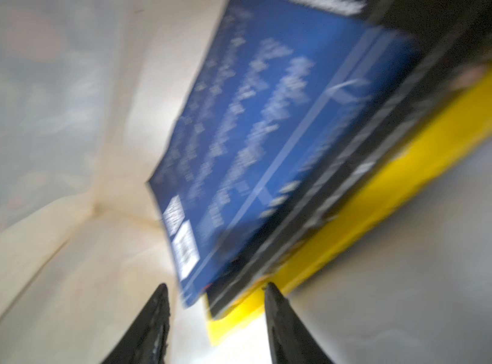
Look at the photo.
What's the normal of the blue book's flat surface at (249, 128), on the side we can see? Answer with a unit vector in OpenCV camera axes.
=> x=-0.65, y=-0.09, z=-0.75
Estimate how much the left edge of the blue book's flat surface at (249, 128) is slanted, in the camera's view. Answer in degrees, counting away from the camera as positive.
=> 42
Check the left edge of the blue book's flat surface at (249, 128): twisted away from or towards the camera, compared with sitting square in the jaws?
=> Away.
